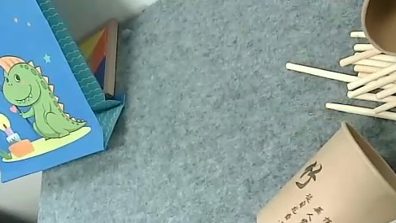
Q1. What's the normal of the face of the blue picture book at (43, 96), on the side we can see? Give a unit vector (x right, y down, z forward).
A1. [-0.35, 0.22, -0.91]

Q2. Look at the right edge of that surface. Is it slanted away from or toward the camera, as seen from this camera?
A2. toward

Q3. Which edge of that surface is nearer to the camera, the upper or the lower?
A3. upper

